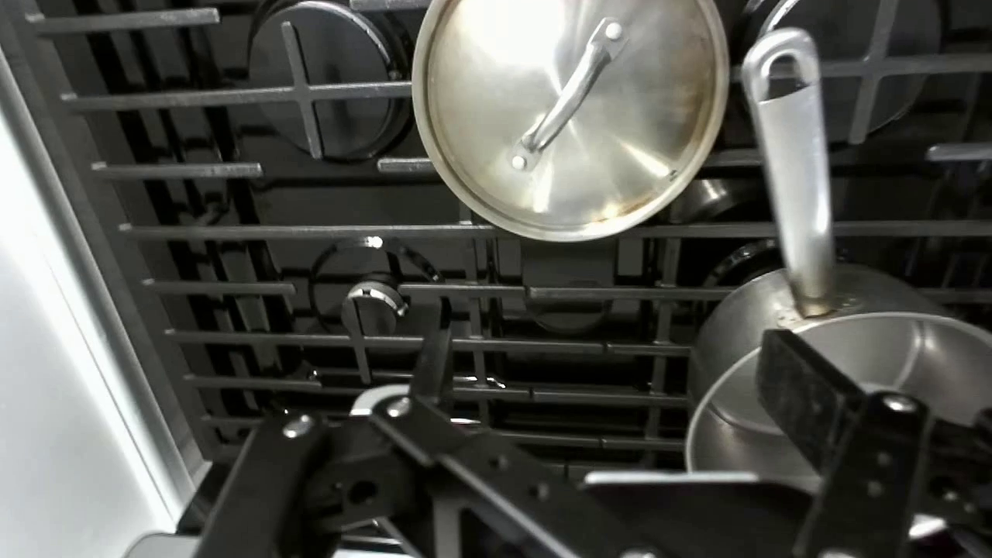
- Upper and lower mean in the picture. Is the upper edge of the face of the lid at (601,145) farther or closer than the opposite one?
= Closer.
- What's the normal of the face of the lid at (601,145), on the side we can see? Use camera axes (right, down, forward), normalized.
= [-0.15, 0.43, -0.89]
